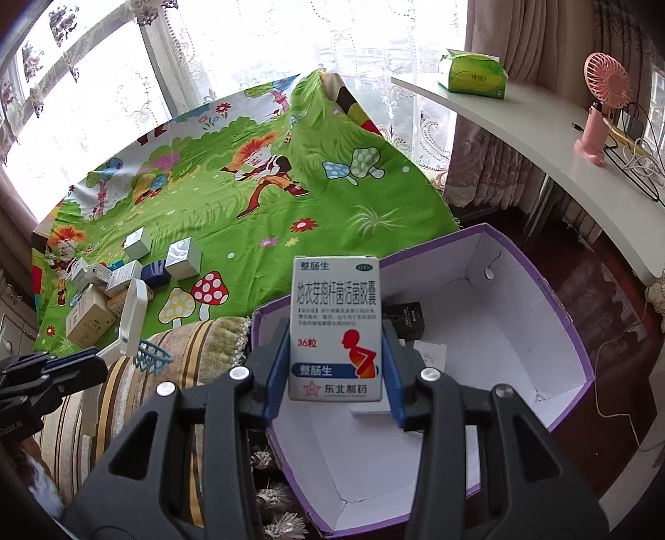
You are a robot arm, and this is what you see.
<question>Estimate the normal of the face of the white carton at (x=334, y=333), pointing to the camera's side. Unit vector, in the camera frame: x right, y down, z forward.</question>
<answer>x=-0.06, y=-0.34, z=-0.94</answer>
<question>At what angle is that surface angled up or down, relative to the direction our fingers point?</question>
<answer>37° up</answer>
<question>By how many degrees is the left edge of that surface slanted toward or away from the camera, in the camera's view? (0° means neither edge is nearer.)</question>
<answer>3° away</answer>
